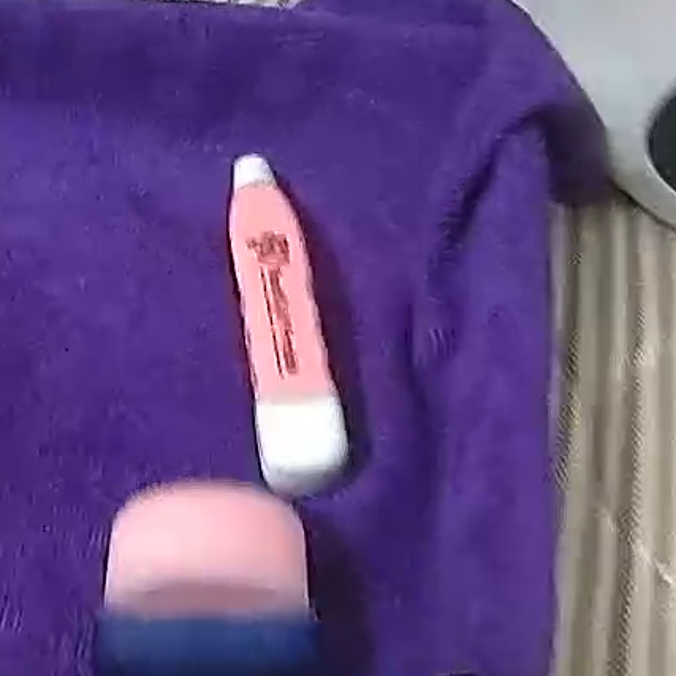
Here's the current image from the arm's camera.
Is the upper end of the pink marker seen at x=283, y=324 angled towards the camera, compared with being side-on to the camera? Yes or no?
no
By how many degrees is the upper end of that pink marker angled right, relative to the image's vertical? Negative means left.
-10
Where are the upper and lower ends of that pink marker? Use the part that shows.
x=250, y=154 and x=313, y=495
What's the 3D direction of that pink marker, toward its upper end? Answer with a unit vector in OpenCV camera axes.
[-0.17, -0.76, 0.63]
